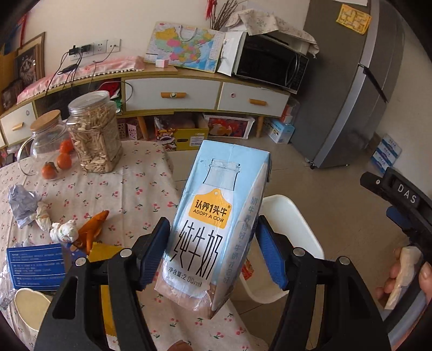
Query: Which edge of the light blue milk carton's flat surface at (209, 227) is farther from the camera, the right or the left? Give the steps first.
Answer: Normal (right, down, forward): (-0.22, -0.35, -0.91)
Result: the left edge
